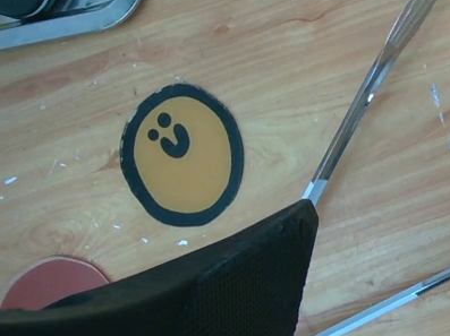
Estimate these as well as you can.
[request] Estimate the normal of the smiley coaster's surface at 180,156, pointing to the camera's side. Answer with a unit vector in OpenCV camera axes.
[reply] x=-0.51, y=0.05, z=-0.86
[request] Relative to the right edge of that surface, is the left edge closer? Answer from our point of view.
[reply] No
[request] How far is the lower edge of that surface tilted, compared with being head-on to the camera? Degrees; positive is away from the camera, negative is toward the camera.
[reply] 2
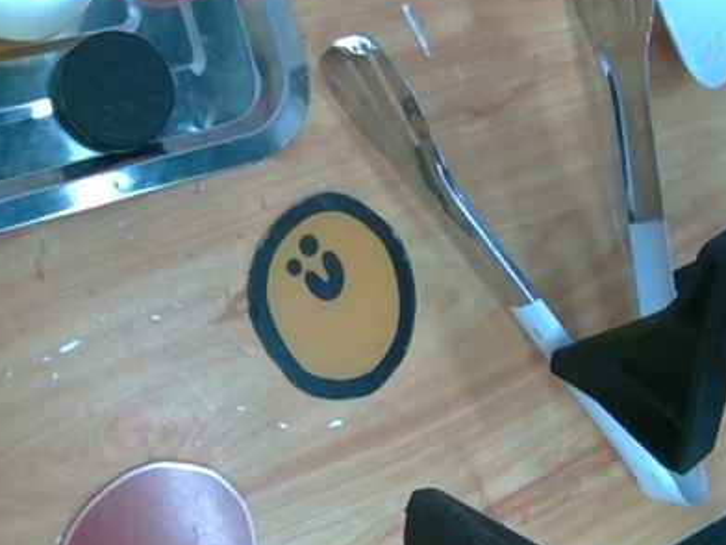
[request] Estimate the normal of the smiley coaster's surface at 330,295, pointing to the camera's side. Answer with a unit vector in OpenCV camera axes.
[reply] x=0.51, y=-0.11, z=-0.85
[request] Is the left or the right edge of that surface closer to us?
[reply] The left edge
